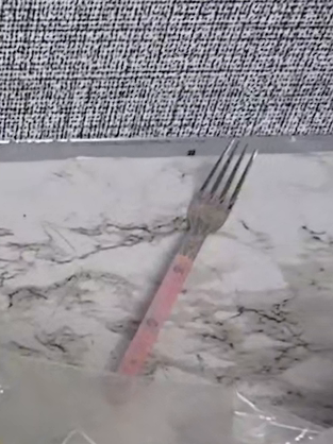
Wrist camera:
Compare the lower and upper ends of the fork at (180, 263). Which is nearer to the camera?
lower
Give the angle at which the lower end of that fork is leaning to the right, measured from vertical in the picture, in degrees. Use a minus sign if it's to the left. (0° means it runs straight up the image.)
-28
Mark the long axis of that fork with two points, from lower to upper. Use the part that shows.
(121, 375) and (244, 141)
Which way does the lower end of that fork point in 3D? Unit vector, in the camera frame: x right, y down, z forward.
x=-0.32, y=0.58, z=-0.75
